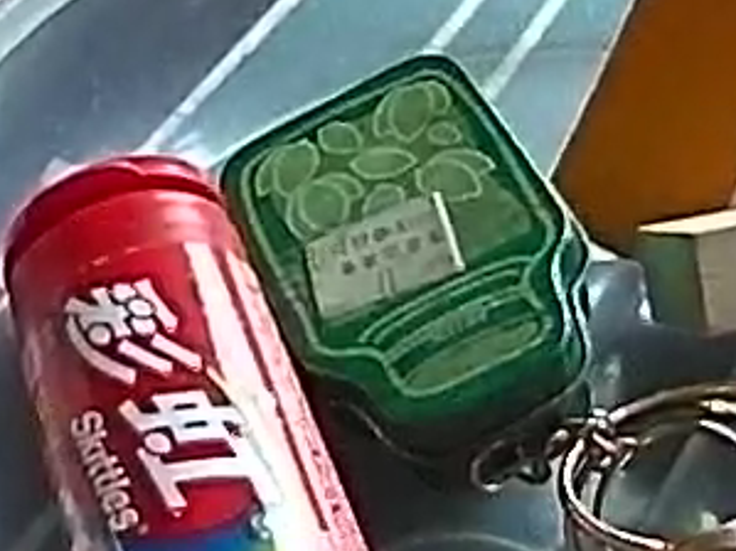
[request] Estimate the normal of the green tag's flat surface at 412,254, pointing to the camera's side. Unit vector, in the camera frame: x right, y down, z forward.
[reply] x=-0.31, y=-0.62, z=-0.73
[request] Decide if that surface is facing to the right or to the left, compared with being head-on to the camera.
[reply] To the left
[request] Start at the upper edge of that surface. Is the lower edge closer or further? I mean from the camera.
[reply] Closer
